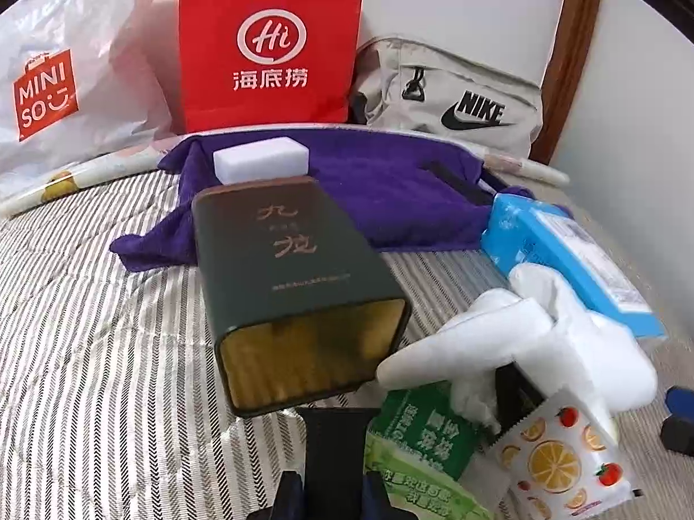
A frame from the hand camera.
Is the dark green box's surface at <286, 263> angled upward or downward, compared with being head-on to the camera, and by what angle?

52 degrees up

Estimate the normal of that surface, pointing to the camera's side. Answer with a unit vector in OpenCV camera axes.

[0.12, -0.80, -0.59]

